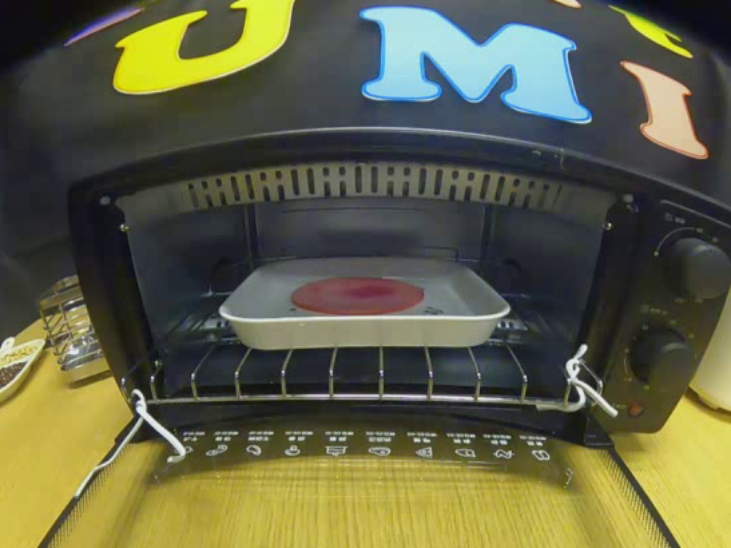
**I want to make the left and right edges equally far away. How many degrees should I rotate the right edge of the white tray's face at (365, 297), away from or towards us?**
Turn it 4 deg towards us.

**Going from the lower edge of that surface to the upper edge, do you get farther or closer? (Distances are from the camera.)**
Farther.

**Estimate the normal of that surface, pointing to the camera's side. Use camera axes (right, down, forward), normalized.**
[0.03, -0.95, -0.32]

